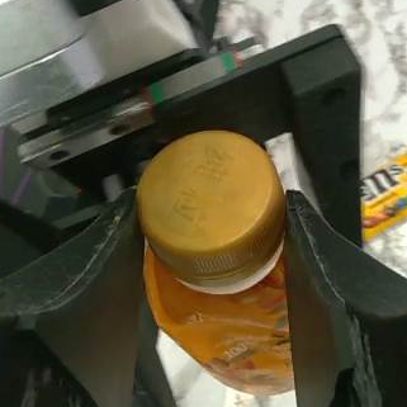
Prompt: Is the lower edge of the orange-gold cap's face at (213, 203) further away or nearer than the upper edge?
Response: Nearer.

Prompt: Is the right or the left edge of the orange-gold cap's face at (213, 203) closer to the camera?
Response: The right edge.

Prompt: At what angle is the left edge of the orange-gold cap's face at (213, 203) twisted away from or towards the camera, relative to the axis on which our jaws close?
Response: Away from the camera by 7°.

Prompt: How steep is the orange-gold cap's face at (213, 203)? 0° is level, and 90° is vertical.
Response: 7°.

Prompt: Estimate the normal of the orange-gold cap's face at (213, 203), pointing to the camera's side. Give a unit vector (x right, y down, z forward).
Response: x=-0.18, y=-0.43, z=-0.89

